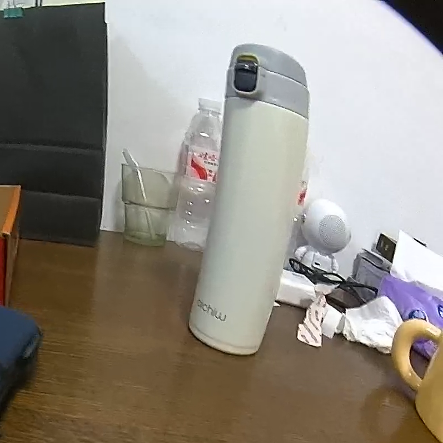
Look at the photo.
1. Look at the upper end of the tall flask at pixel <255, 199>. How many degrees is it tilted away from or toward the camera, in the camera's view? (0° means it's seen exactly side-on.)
6 deg toward the camera.
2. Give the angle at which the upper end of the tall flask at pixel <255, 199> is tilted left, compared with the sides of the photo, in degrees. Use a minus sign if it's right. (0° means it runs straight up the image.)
-10
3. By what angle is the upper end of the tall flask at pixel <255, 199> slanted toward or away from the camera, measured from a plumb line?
1 deg toward the camera.
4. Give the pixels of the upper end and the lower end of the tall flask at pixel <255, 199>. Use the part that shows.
<271, 47> and <218, 351>
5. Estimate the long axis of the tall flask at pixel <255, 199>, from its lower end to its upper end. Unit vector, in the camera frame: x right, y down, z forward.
(0.23, -0.96, -0.17)
